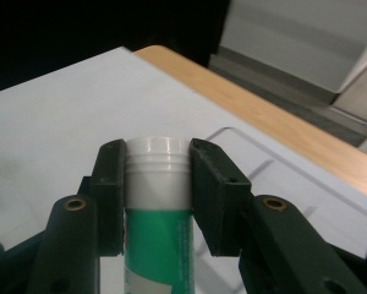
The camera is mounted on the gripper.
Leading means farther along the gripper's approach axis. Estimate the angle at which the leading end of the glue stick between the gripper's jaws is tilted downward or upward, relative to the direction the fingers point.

upward by 58 deg

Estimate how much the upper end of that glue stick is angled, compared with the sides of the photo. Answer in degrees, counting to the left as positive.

1

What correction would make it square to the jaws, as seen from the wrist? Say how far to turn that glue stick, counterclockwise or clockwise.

0 deg

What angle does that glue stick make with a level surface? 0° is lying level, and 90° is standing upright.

29 deg

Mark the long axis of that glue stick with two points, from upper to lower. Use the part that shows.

(157, 137) and (160, 293)

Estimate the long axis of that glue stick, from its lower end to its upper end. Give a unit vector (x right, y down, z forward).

(-0.04, -0.97, 0.25)

